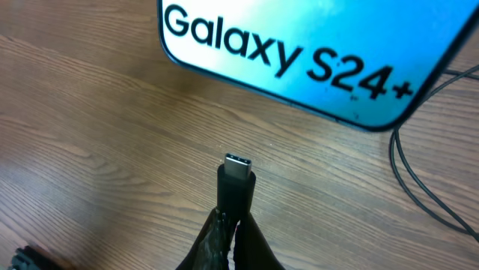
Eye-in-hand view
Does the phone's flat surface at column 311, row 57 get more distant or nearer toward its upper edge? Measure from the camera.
Nearer.
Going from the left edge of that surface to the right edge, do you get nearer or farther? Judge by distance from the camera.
Nearer.
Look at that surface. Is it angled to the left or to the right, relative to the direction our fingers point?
Left.
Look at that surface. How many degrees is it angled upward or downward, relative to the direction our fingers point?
7° down.
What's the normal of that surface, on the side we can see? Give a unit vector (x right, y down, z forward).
(-0.41, 0.48, -0.77)
